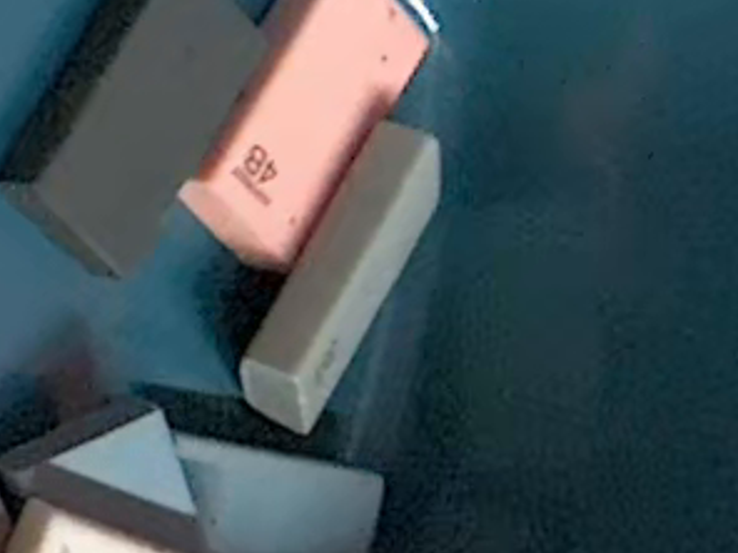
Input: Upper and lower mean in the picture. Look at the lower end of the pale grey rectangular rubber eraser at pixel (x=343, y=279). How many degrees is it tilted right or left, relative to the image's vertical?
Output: Left by 29 degrees
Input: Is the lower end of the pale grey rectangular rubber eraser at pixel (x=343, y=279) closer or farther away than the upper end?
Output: Closer
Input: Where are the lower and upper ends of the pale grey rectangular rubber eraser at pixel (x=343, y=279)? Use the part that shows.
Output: (x=266, y=419) and (x=424, y=132)
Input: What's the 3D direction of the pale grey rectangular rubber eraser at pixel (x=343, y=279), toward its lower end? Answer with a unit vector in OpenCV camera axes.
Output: [-0.41, 0.85, -0.33]
